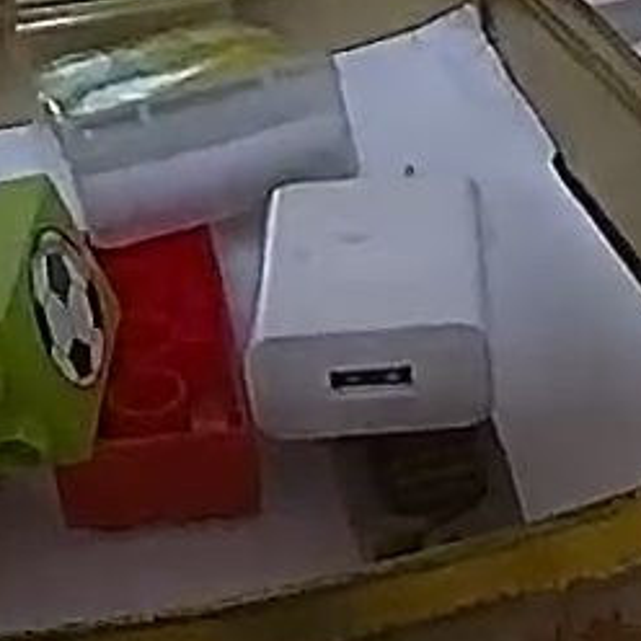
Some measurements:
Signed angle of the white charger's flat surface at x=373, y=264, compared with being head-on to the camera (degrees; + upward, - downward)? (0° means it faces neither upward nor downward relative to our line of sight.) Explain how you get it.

Normal (right, down, forward): (-0.09, -0.79, -0.60)
Result: 54

